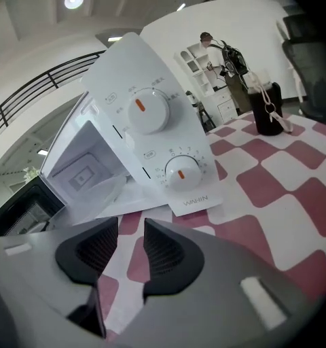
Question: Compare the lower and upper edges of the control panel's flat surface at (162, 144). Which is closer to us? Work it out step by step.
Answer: Normal (right, down, forward): [-0.02, 0.54, -0.84]
Result: upper

